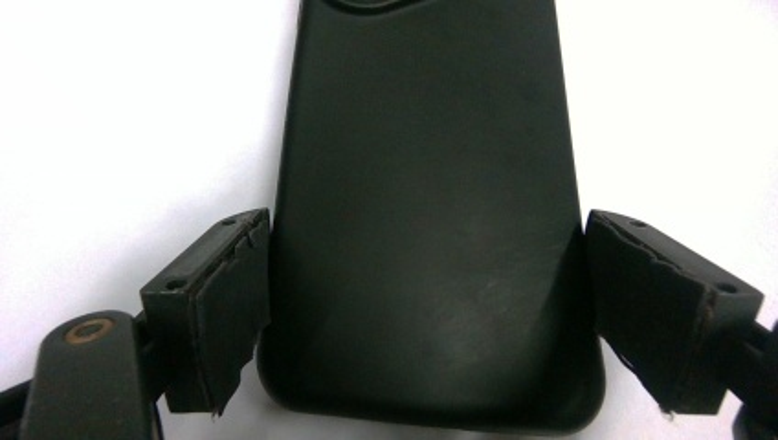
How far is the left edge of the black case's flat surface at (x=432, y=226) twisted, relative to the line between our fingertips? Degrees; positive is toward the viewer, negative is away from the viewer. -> 2
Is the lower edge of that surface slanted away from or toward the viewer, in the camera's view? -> Toward the viewer
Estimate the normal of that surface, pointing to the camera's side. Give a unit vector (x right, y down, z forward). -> [0.03, -0.29, -0.96]
